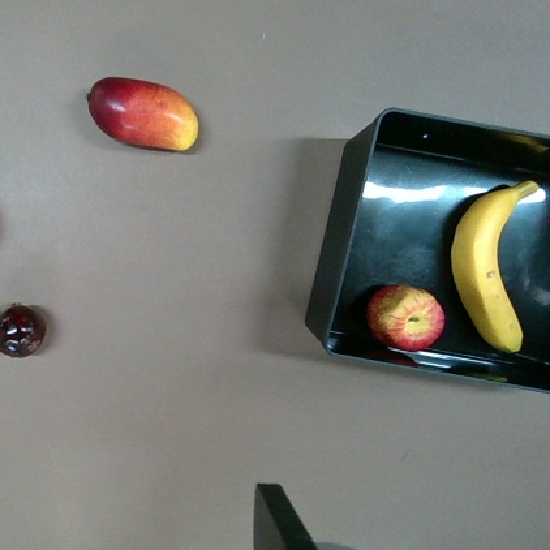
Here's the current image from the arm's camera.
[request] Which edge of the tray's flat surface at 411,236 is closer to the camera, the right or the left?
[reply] the left edge
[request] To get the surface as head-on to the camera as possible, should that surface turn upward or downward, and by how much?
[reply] turn it upward by 2°
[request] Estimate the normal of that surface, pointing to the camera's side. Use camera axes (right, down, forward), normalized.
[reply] [0.24, 0.09, -0.97]
